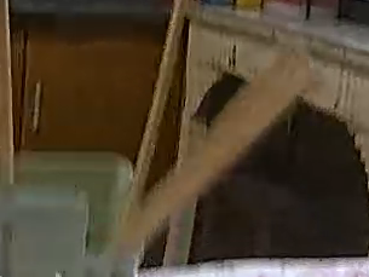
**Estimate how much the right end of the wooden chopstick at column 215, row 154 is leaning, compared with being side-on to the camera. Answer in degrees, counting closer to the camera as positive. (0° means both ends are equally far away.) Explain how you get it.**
Ends: right column 309, row 59; left column 117, row 246
Axis, left to right (right, down, forward): [0.69, -0.66, -0.30]
Result: 17

